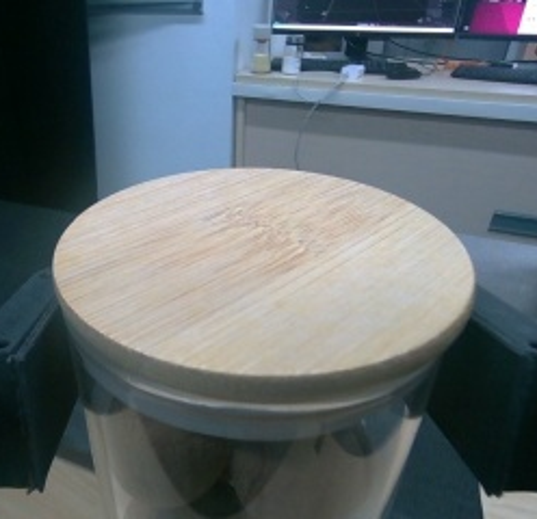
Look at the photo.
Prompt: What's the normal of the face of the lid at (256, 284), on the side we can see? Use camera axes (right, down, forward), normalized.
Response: x=0.07, y=-0.83, z=-0.56

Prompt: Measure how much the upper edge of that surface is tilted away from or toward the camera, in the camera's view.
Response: 53 degrees away

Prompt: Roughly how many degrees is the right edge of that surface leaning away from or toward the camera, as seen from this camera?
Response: 5 degrees away

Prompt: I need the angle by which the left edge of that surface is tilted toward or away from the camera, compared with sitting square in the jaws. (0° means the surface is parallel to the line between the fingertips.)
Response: 1 degree away

